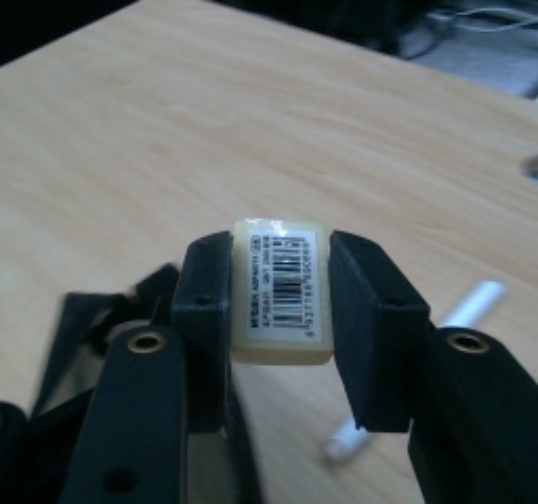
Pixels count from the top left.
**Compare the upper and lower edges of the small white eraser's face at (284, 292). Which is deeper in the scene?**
The upper edge

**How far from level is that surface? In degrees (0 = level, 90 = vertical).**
11°

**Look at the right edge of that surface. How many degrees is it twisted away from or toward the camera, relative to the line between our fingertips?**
2° away from the camera

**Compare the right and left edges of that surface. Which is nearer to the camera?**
The left edge

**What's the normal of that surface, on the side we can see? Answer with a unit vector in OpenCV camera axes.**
x=0.10, y=-0.52, z=-0.85

